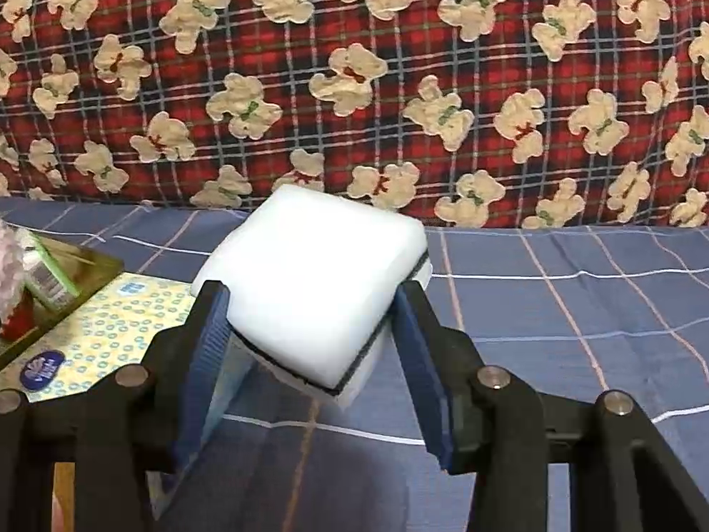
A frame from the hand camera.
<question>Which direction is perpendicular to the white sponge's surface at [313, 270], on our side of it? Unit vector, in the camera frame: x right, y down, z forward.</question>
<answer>(-0.17, -0.59, -0.79)</answer>
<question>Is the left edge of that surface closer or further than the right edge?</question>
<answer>further</answer>
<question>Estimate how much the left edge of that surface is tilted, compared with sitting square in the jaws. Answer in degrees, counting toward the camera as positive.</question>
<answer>-14</answer>
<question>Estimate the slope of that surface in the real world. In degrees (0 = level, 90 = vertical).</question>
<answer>27 degrees</answer>
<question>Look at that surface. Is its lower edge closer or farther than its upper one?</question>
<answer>closer</answer>
